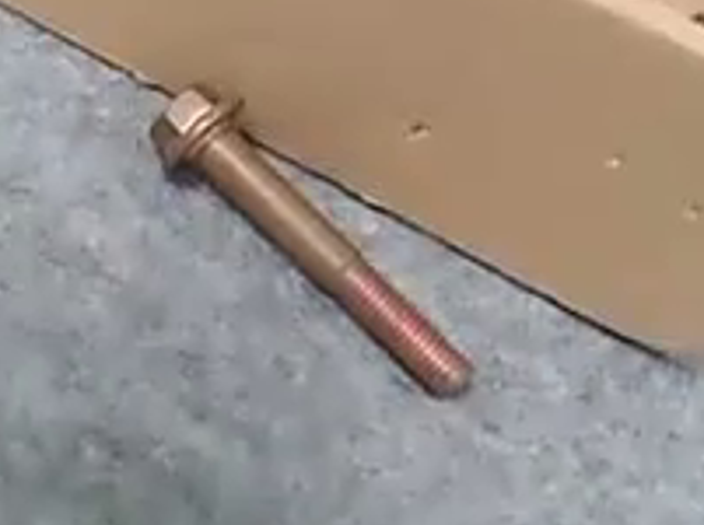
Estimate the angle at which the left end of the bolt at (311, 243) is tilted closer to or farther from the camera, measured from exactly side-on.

3 deg farther from the camera.

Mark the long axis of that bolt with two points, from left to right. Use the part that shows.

(168, 104) and (464, 390)

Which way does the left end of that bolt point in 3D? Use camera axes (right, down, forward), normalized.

[-0.70, -0.71, 0.02]

